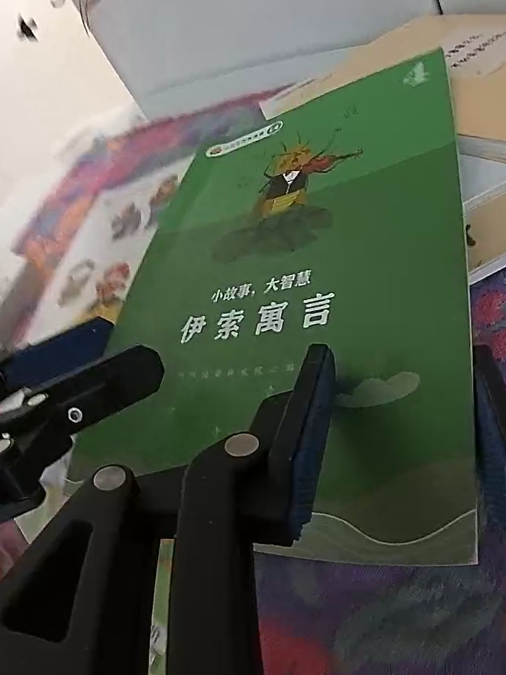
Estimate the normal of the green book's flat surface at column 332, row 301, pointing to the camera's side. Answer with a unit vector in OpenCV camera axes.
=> [-0.58, -0.44, -0.68]
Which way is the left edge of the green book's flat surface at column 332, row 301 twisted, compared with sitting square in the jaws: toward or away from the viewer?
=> Away
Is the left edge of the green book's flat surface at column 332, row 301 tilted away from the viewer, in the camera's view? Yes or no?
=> Yes
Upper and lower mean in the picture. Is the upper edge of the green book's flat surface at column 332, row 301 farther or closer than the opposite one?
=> Farther
